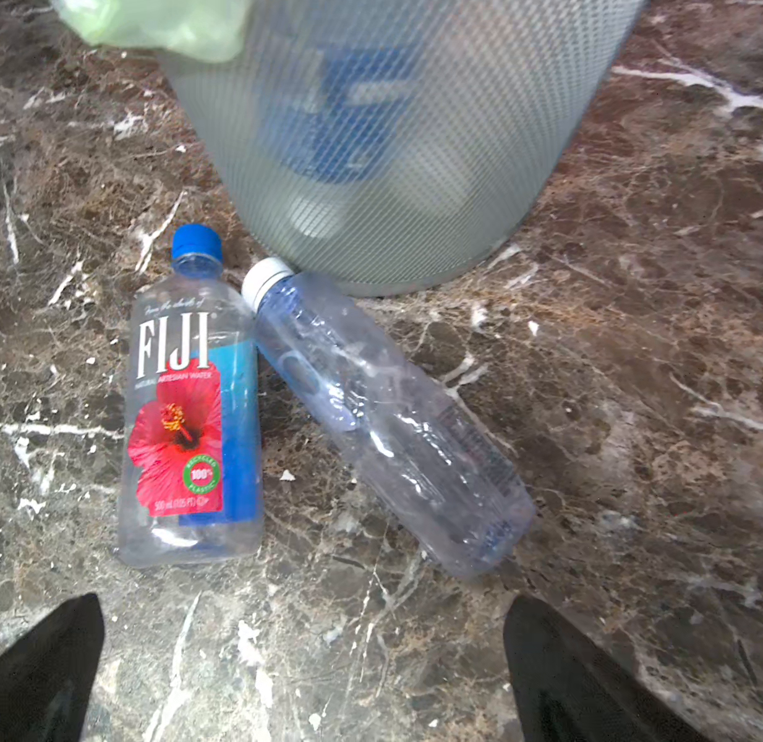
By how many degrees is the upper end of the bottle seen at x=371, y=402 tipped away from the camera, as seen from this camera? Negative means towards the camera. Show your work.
Ends: upper x=253, y=267; lower x=504, y=557
Axis, lower to upper (right, down, forward): (-0.67, -0.70, 0.25)
Result: 15
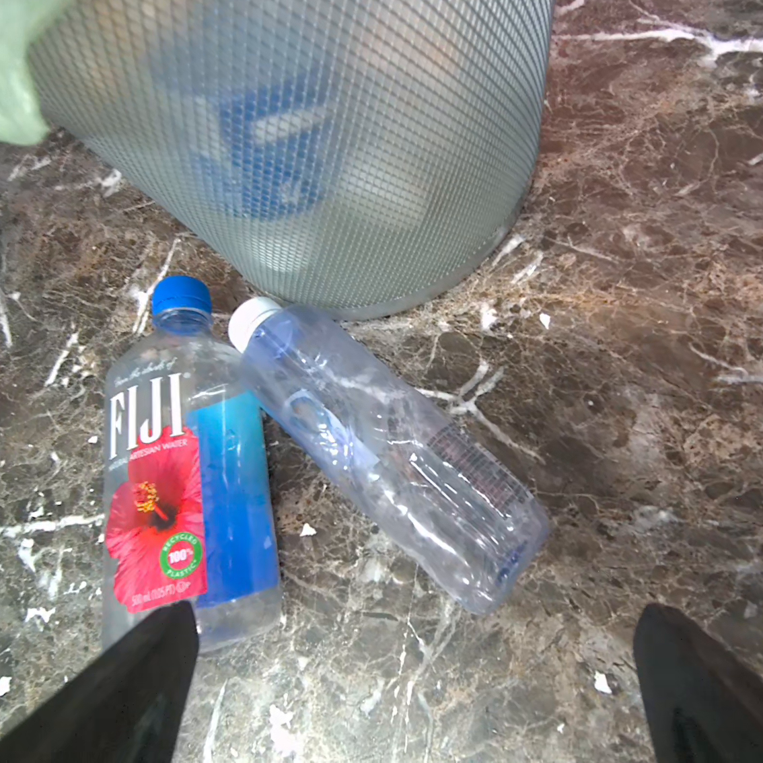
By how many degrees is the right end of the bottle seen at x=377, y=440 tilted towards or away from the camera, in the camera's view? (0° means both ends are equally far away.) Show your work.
Ends: right x=518, y=580; left x=240, y=305
Axis, left to right (right, down, forward): (0.69, 0.59, -0.43)
Result: 25° towards the camera
